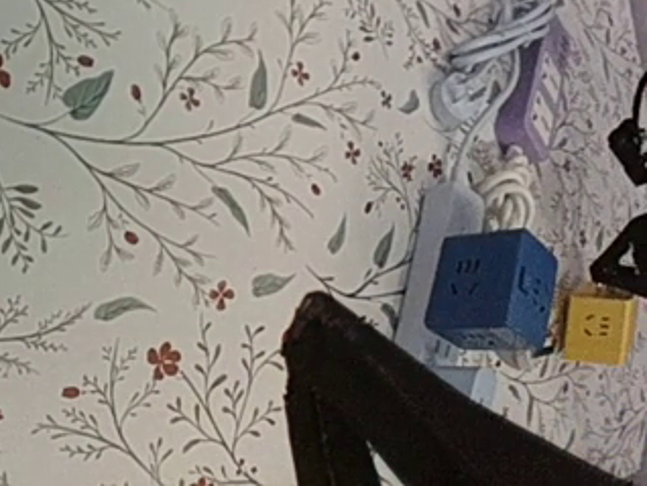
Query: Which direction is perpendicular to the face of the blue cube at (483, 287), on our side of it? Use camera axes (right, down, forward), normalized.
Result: x=-0.62, y=-0.37, z=-0.70
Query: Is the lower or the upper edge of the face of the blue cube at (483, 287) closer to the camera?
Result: Lower.
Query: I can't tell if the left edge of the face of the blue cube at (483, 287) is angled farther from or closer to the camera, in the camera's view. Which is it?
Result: Farther.
